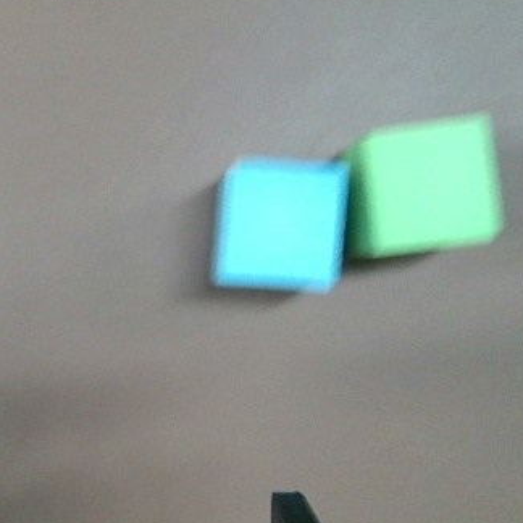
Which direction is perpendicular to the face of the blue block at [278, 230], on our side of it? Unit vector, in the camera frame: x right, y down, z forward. x=0.12, y=-0.03, z=-0.99
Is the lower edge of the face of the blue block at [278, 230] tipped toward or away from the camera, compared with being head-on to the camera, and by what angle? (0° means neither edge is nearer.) Toward by 4 degrees.
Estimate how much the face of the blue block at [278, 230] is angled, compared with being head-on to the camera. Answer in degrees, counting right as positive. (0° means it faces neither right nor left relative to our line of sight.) 9
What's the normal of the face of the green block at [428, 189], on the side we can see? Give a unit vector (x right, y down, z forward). x=0.14, y=-0.02, z=-0.99
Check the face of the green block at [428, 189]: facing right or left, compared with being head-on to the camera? Right.
